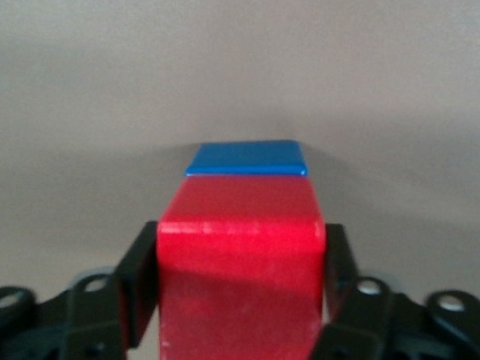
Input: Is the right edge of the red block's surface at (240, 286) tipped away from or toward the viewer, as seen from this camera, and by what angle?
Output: 5° toward
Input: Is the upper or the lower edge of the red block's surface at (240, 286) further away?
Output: lower
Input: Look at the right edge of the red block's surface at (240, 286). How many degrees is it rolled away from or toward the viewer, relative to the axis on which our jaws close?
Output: 0°
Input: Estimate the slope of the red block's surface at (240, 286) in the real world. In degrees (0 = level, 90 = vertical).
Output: 2°
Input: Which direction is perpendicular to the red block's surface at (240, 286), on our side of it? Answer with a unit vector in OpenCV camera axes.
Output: x=-0.08, y=0.26, z=-0.96
